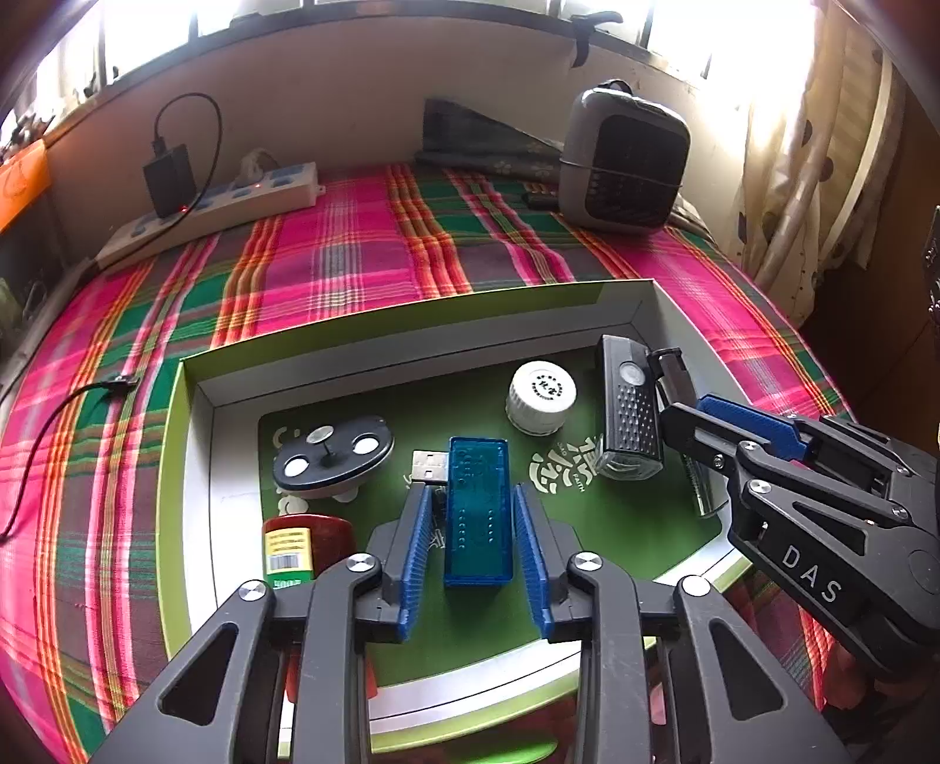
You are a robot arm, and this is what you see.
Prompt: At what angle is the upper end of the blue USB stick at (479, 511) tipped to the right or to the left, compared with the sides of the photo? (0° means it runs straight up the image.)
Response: Left by 1 deg

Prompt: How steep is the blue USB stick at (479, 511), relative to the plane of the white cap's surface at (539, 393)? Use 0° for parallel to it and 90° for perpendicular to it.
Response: 1 deg

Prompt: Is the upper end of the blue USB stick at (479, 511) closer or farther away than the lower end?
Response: Farther away

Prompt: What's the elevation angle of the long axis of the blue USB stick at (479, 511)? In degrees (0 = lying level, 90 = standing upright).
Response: 3 deg

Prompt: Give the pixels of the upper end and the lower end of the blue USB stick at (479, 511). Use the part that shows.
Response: (478, 437) and (480, 585)

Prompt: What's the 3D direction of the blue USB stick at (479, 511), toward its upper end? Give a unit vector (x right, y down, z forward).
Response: (0.00, -0.80, 0.60)

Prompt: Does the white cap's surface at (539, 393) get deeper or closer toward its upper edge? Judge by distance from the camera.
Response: Deeper

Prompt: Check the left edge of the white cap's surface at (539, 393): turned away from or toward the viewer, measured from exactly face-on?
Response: Toward

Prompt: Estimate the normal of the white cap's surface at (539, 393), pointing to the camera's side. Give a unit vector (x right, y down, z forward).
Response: (0.09, -0.60, -0.79)

